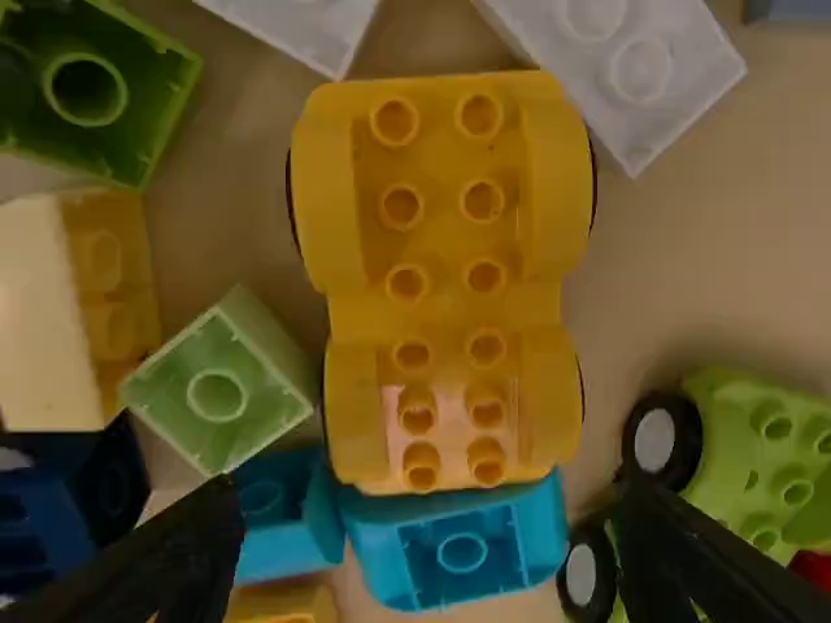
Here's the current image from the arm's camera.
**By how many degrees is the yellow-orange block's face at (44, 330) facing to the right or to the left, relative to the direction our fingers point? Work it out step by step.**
Normal (right, down, forward): (0.05, 0.29, -0.96)
Fingers: (0.02, -0.43, 0.90)
Result: 4° right

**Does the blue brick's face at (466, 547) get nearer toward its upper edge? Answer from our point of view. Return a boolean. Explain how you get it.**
Normal (right, down, forward): (0.02, 0.32, -0.95)
Result: true

